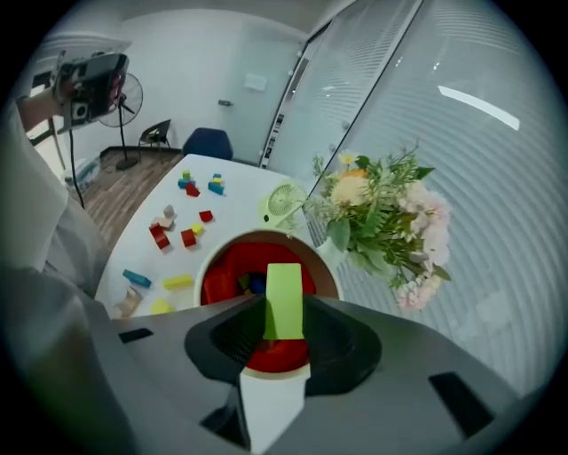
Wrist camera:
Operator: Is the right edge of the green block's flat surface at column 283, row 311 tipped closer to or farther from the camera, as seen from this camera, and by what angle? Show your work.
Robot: Normal (right, down, forward): [-0.03, -0.42, -0.91]
Result: closer to the camera by 2°
